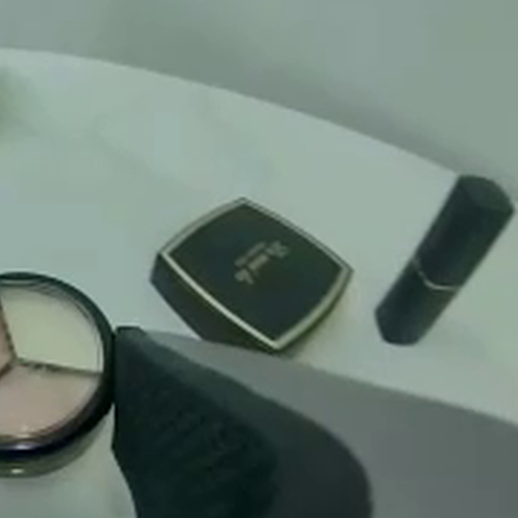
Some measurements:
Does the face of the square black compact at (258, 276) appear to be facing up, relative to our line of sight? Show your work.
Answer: Normal (right, down, forward): x=0.26, y=-0.66, z=-0.70
Result: Yes
